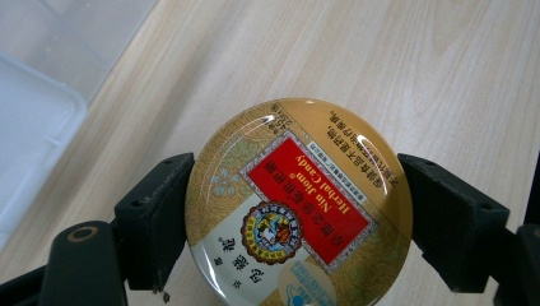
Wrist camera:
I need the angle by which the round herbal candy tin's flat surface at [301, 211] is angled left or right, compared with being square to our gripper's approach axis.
0°
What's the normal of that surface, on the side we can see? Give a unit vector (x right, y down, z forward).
x=0.01, y=-0.12, z=-0.99
